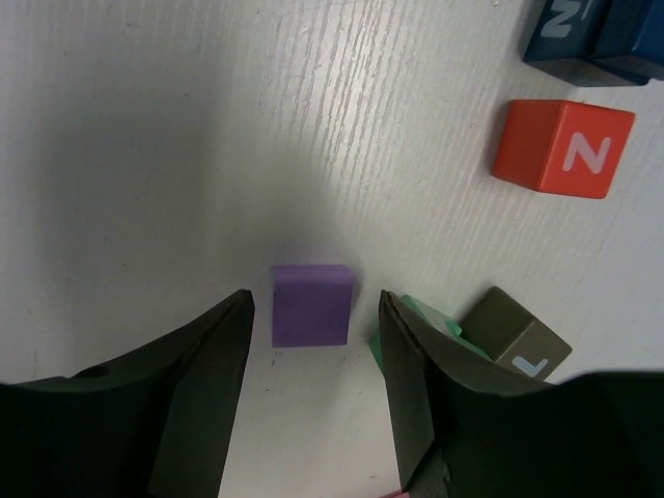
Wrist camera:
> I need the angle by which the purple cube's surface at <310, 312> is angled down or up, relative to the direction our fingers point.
32° up
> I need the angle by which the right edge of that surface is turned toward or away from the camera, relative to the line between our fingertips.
11° away
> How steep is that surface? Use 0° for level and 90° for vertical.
2°
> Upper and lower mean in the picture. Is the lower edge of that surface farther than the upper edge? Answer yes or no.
yes
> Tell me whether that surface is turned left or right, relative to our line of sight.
right
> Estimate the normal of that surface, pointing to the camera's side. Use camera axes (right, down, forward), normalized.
(0.19, 0.30, -0.93)
